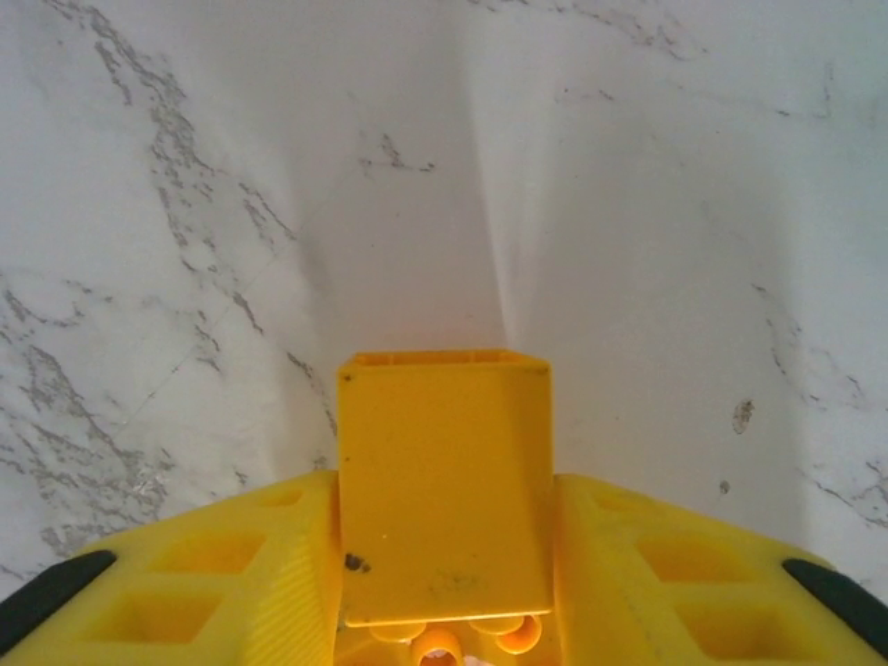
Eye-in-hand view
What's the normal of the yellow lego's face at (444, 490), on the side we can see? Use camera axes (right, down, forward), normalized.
(0.07, 0.00, -1.00)

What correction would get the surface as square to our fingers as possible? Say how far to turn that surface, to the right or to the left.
Turn it left by 5 degrees.

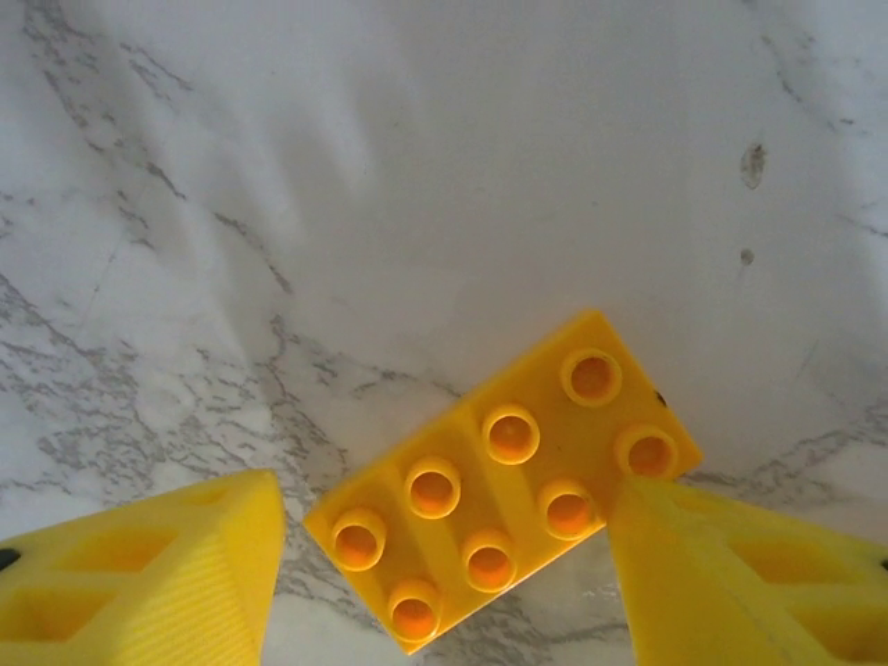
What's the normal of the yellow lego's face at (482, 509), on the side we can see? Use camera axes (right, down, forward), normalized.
(-0.05, 0.12, -0.99)

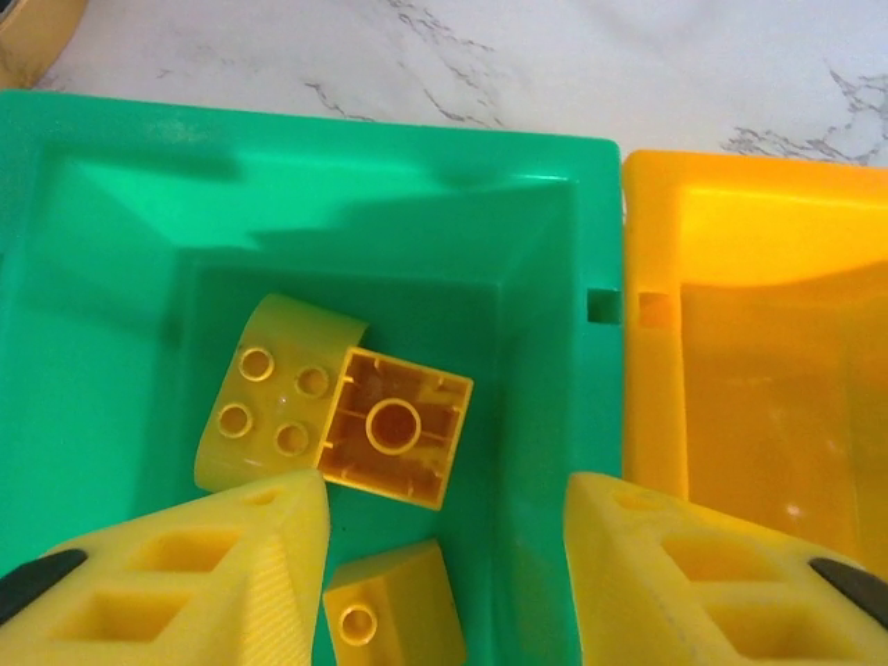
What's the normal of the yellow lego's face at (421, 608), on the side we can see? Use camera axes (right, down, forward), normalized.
(0.87, -0.30, -0.40)

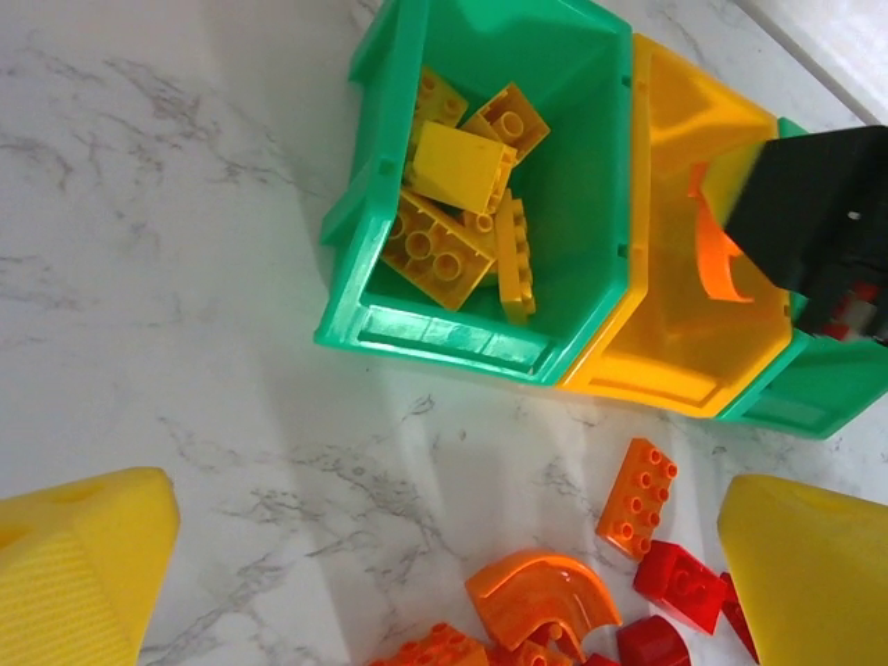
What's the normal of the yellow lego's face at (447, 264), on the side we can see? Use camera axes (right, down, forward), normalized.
(-0.26, 0.11, -0.96)

